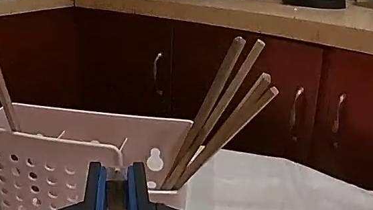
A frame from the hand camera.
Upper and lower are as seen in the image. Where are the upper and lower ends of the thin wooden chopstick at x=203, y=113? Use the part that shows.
x=242, y=37 and x=161, y=188

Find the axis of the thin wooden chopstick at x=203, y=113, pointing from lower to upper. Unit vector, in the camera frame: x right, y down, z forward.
[0.35, -0.72, -0.60]

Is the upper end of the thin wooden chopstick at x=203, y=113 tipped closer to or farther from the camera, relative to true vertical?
Closer.

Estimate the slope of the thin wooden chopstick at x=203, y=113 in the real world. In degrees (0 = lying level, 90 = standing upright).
63 degrees.

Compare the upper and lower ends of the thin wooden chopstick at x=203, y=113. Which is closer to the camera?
Upper.

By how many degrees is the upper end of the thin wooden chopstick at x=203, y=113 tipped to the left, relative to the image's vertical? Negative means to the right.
-28

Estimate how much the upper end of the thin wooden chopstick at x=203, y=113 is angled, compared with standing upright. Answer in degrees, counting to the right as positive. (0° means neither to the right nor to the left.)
20

